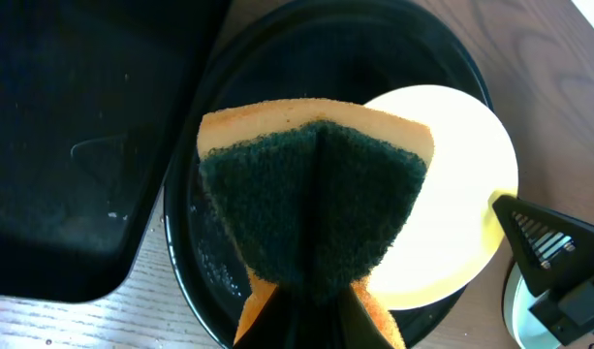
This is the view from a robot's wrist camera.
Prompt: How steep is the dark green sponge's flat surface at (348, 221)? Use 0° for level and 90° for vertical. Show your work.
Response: Normal (right, down, forward): [-0.05, 0.31, -0.95]
Up: [0.40, 0.12, -0.91]
Result: 28 degrees

